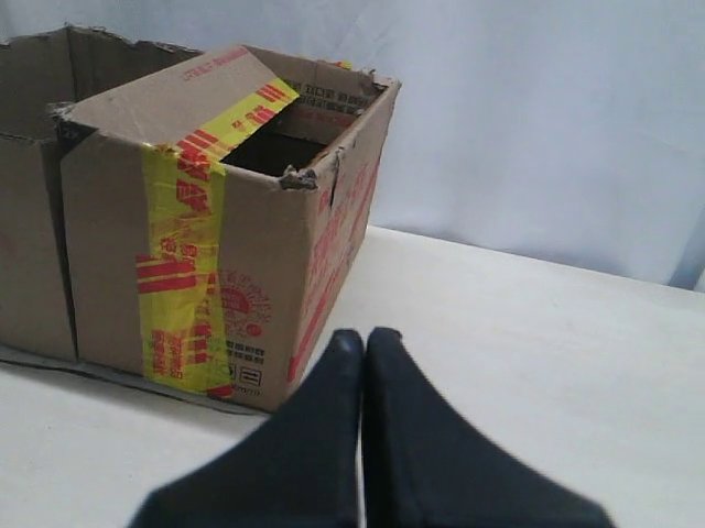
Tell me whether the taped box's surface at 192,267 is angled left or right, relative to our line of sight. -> Left.
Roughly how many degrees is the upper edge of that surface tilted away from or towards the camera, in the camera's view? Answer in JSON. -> {"direction": "towards", "degrees": 36}
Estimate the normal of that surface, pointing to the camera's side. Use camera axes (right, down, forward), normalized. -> [-0.19, 0.53, -0.83]
